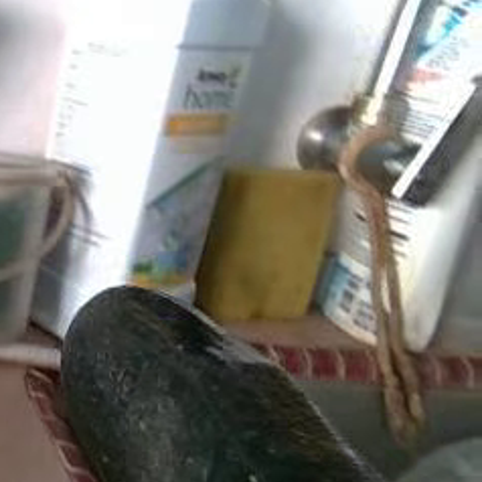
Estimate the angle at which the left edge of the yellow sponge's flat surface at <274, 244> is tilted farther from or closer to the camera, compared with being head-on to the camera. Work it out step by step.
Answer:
Normal (right, down, forward): (0.46, 0.30, -0.84)
Result: 31 degrees closer to the camera
